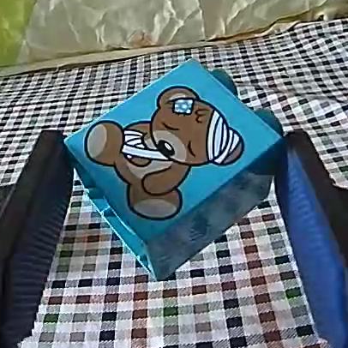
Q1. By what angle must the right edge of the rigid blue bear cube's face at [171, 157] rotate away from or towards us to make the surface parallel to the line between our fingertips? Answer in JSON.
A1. {"turn": "away", "degrees": 4}

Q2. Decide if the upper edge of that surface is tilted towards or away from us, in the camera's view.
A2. Away.

